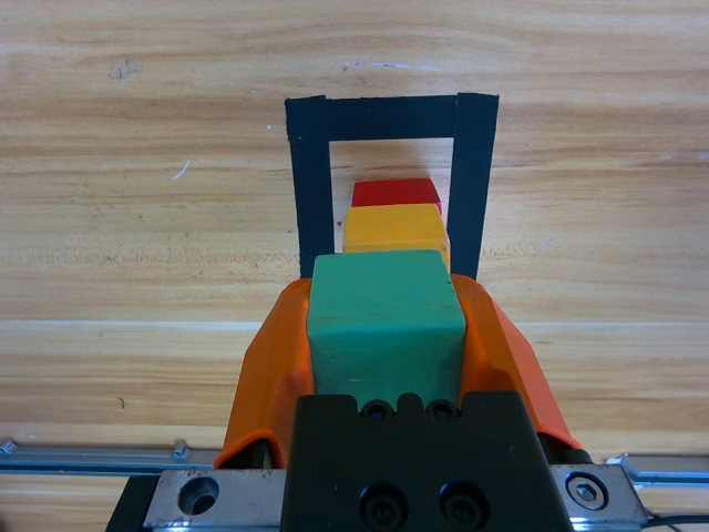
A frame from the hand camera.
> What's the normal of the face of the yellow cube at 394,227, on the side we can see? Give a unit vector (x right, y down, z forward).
x=-0.02, y=-0.84, z=-0.54
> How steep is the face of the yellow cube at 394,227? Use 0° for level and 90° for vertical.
84°
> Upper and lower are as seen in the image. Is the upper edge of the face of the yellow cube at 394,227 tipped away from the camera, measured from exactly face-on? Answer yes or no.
yes
